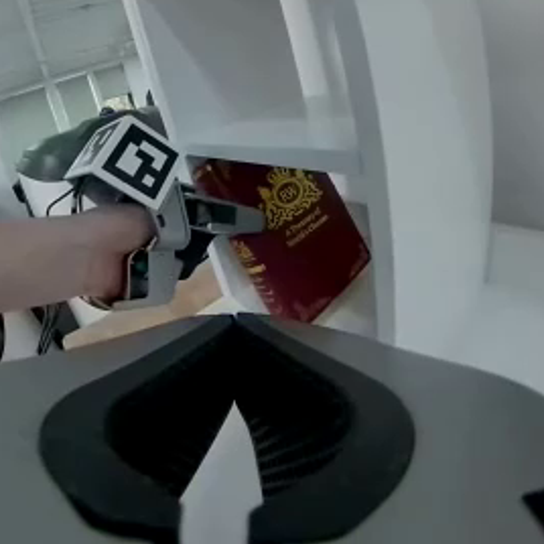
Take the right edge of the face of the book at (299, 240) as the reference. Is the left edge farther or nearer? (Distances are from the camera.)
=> nearer
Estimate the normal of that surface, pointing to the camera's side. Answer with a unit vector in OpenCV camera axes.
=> (0.50, 0.02, -0.87)
